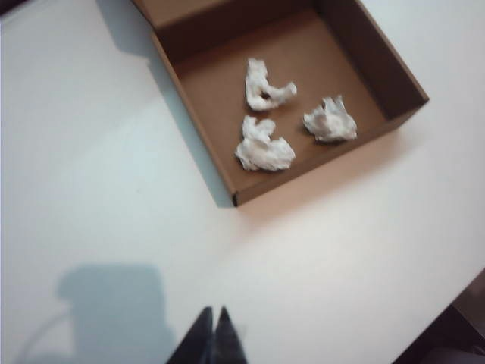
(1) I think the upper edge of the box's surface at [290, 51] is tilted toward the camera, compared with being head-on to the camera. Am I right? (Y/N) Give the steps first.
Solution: Normal (right, down, forward): [0.00, -0.26, -0.97]
Result: N
